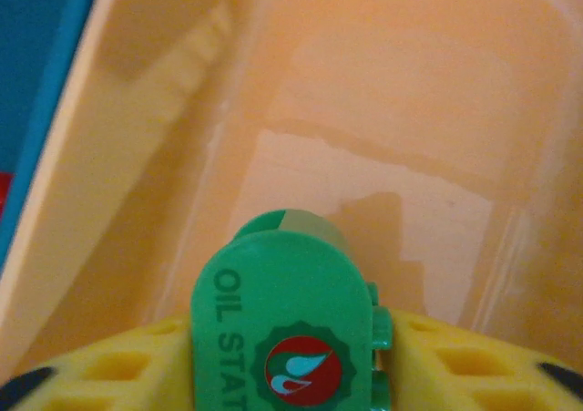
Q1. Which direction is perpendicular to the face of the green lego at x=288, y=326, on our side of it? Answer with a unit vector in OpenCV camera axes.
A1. (-0.05, 0.13, -0.99)

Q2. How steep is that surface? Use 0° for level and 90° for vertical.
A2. 12 deg

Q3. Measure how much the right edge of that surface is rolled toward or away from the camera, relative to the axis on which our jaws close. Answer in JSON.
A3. {"direction": "toward", "degrees": 3}

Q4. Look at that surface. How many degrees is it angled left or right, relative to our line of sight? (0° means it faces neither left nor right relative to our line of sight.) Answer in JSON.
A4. {"direction": "left", "degrees": 4}

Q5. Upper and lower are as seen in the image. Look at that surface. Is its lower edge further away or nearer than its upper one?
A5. further away

